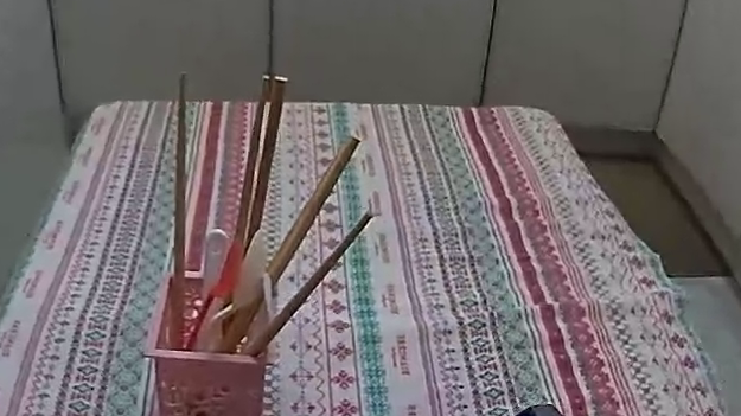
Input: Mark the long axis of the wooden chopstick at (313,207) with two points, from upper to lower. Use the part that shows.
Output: (355,136) and (269,278)
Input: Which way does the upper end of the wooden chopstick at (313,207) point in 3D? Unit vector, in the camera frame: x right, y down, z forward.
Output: x=0.52, y=-0.85, z=-0.06
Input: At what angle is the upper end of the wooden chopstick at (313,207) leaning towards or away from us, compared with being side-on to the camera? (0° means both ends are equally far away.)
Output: towards us by 6°
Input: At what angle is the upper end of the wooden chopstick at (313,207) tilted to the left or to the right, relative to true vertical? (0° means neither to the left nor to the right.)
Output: to the right by 30°
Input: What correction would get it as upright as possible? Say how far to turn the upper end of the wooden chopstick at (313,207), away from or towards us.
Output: turn it towards us by 30°
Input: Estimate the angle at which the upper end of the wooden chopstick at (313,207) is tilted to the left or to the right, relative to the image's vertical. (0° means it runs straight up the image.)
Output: to the right by 31°
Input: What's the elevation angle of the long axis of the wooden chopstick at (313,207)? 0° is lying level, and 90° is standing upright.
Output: 51°
